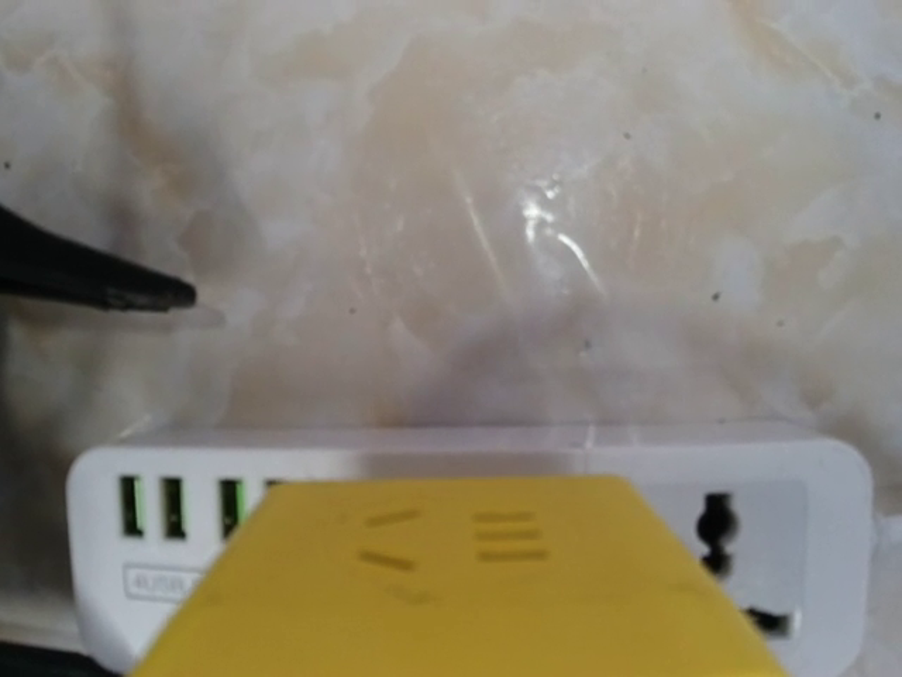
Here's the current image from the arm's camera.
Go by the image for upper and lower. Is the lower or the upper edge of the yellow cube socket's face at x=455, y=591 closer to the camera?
lower
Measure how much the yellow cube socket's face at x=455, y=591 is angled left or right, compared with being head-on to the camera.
right by 1 deg
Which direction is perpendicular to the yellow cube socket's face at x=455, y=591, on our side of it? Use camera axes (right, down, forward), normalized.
x=0.00, y=-0.99, z=-0.11
